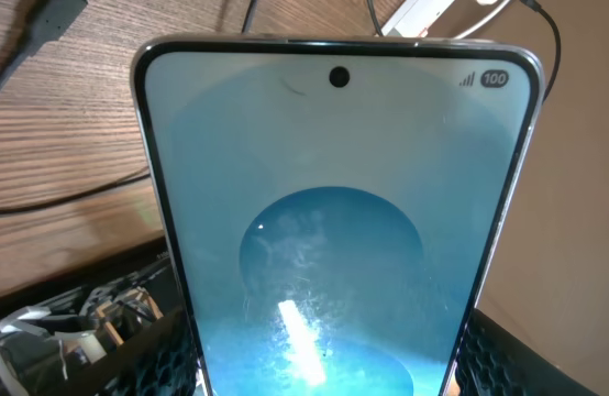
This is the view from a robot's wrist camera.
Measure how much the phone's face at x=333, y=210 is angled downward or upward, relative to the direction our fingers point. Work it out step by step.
Normal (right, down, forward): [-0.05, 0.44, -0.90]
Fingers: [0.06, -0.44, 0.90]
Result: 0°

